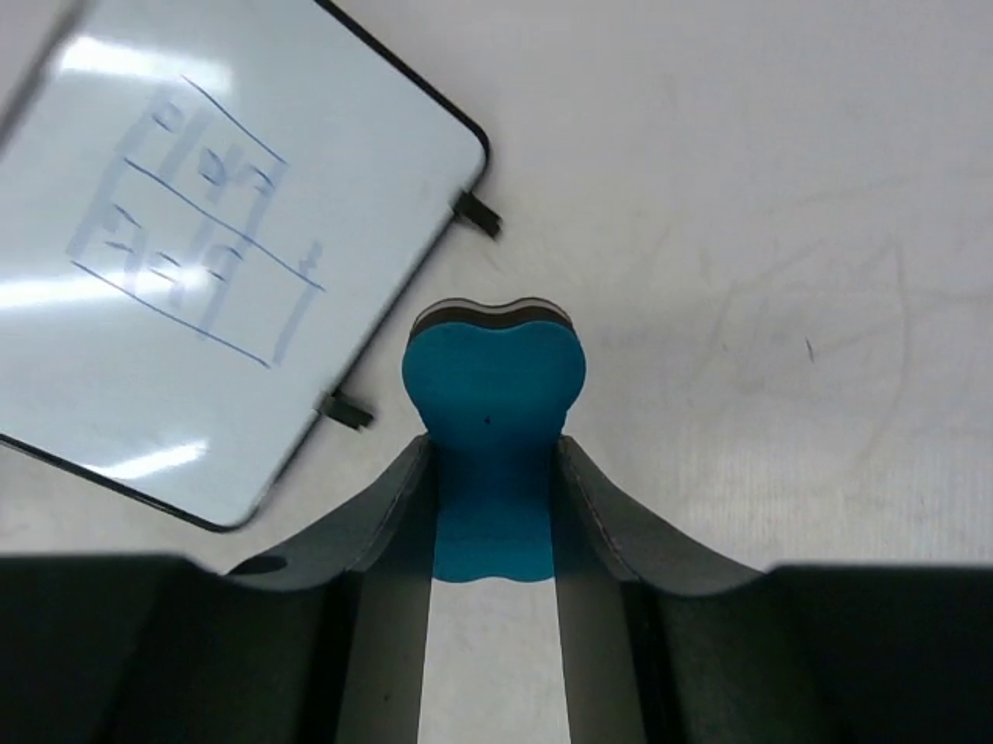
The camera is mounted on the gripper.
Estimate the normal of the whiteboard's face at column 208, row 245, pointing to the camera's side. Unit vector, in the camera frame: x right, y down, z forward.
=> [0.30, 0.26, -0.92]
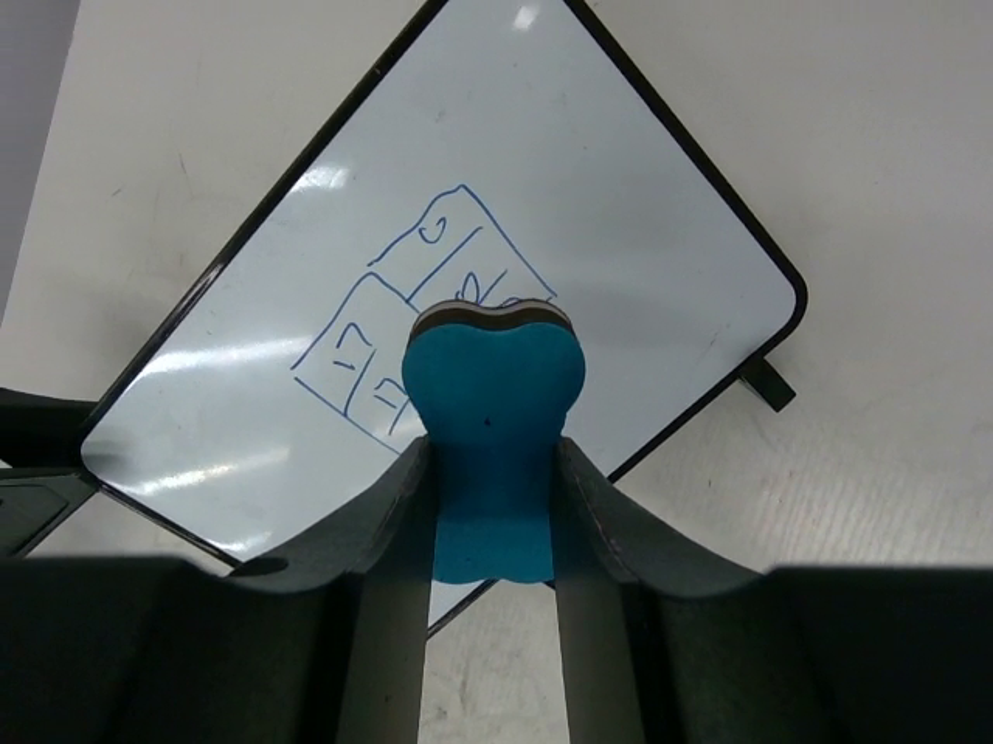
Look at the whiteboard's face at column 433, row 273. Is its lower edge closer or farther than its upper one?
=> Farther
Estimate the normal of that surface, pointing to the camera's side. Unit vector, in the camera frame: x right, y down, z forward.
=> [0.10, 0.42, -0.90]
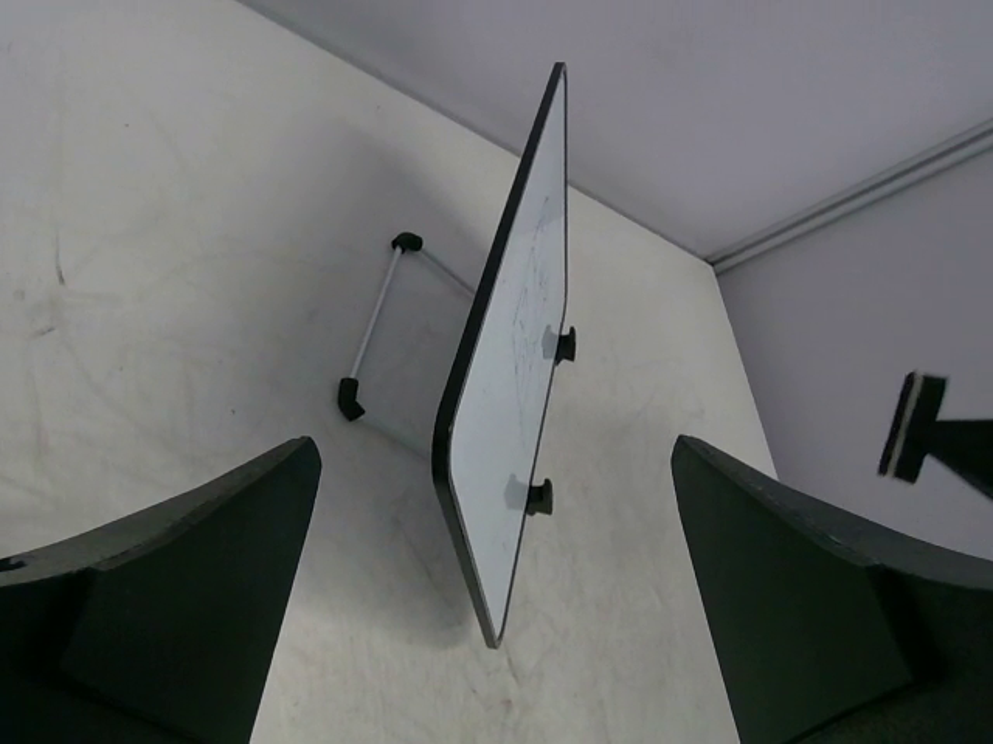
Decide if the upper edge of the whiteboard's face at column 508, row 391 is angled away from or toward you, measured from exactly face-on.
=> Toward me
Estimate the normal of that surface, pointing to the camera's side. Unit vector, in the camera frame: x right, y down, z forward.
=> [0.98, 0.10, -0.20]
